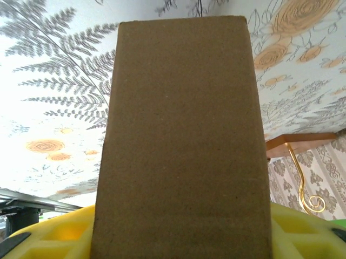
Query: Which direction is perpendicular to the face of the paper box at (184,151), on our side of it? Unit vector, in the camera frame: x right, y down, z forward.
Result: (-0.08, -0.26, -0.96)
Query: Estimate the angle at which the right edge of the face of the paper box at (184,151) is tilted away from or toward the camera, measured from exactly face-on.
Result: 1 degree toward the camera
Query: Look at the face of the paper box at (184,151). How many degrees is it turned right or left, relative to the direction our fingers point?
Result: 4 degrees left
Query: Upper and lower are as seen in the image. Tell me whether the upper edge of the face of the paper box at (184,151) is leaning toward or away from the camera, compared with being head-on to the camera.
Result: away from the camera
